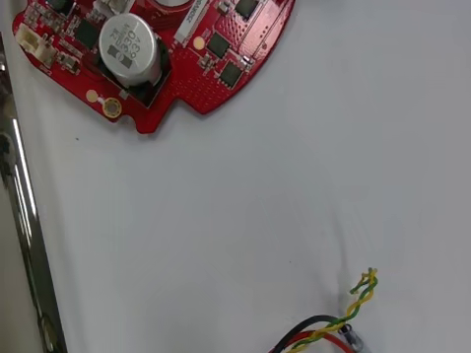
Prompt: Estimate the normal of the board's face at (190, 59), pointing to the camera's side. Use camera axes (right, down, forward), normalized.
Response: x=0.05, y=-0.05, z=-1.00

